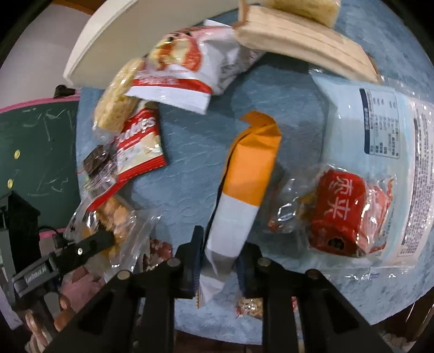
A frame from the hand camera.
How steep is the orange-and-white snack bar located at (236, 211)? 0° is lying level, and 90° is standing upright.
3 deg
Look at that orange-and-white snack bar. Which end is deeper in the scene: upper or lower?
the lower end
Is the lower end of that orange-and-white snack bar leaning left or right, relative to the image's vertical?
left
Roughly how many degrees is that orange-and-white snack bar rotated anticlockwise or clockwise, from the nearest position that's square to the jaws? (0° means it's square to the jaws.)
15 deg clockwise
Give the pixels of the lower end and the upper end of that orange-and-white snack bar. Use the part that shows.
(199, 306) and (266, 113)
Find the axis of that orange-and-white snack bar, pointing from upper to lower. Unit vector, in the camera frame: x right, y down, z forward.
[-0.26, 0.94, 0.20]
